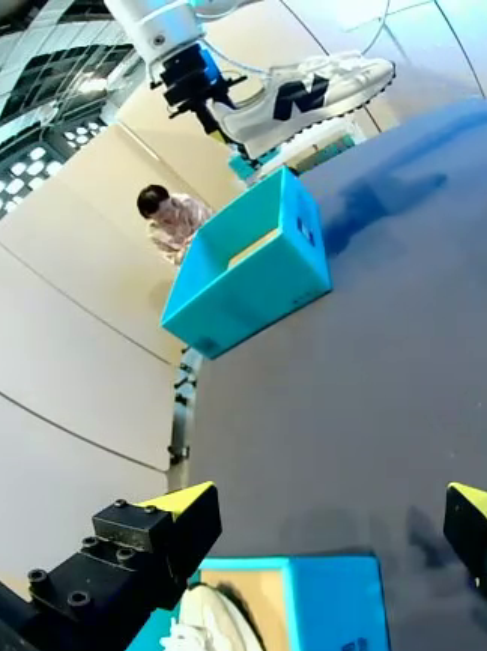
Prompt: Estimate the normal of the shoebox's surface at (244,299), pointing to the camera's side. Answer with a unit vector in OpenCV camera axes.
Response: x=-0.03, y=0.73, z=-0.68

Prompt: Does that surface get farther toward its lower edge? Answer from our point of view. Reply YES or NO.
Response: YES

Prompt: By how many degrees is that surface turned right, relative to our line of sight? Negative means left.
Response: -3

